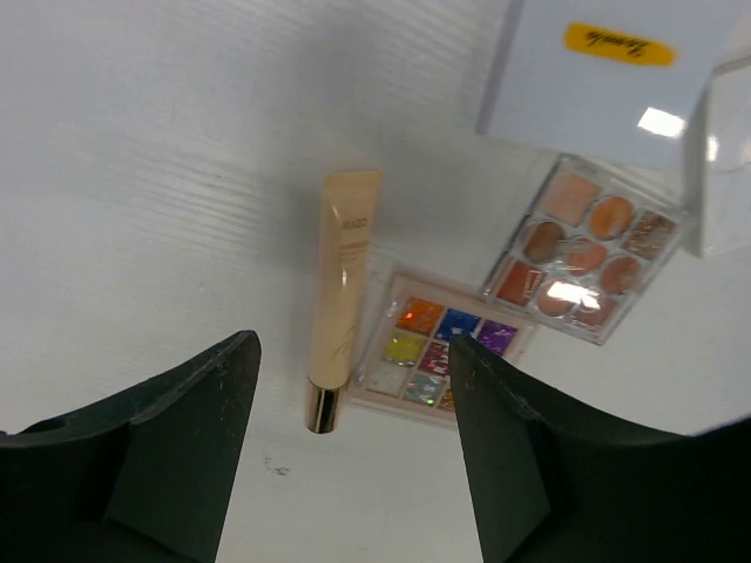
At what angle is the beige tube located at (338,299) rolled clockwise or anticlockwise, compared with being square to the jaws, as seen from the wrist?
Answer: Clockwise by 9°.
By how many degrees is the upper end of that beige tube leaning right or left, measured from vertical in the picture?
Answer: Right by 7°.
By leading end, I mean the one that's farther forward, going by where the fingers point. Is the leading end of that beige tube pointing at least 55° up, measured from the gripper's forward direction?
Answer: Yes.
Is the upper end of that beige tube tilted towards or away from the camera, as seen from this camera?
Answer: Towards.
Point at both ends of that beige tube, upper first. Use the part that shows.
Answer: (355,167) and (321,433)
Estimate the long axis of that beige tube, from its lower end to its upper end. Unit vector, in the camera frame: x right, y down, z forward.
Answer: [0.15, -0.90, -0.40]
